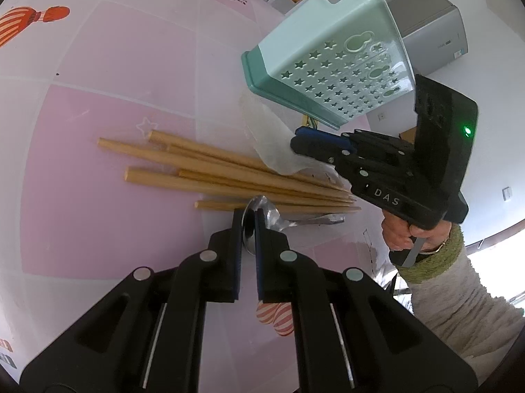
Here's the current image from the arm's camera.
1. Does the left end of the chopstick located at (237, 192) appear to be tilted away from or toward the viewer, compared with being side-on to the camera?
Toward.
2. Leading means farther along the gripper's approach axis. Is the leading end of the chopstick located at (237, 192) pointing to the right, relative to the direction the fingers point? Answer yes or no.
Yes.
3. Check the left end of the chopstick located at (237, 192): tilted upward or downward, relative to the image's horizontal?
Up.
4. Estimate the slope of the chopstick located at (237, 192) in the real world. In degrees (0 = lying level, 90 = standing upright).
1 degree.
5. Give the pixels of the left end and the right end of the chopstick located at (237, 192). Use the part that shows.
(125, 173) and (351, 206)
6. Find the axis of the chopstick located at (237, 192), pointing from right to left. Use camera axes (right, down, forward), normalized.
(-0.73, -0.10, -0.67)
